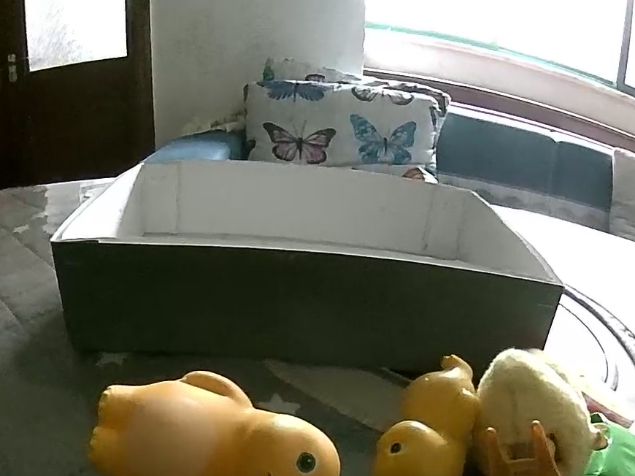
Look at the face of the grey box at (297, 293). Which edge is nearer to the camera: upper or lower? Upper
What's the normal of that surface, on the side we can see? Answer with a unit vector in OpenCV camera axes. (0.01, 0.40, -0.92)
